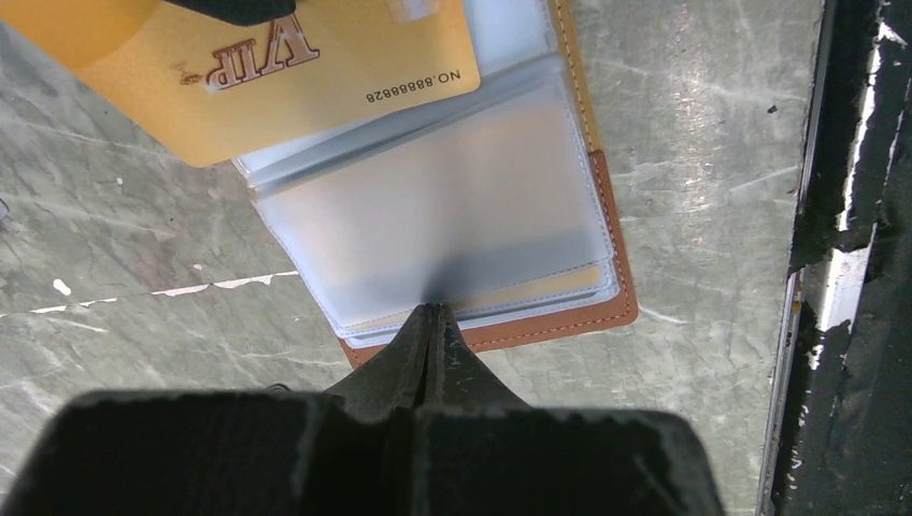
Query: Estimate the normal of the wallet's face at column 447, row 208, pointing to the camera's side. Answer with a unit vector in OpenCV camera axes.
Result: (-0.11, 0.49, -0.86)
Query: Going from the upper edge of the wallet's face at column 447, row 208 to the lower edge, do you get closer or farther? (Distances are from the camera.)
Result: farther
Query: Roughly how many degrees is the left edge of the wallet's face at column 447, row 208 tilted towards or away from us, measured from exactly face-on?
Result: away by 8°
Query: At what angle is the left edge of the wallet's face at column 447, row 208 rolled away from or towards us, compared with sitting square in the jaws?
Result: away by 6°
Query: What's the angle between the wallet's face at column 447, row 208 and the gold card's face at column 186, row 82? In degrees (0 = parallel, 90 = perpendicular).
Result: 33°
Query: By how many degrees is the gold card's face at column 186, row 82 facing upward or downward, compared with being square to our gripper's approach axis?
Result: down by 7°
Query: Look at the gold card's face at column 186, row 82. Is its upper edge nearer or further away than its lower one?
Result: nearer
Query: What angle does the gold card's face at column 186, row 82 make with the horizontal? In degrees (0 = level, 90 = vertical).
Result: 33°
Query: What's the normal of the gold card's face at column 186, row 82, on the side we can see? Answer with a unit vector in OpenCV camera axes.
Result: (0.19, 0.83, -0.53)
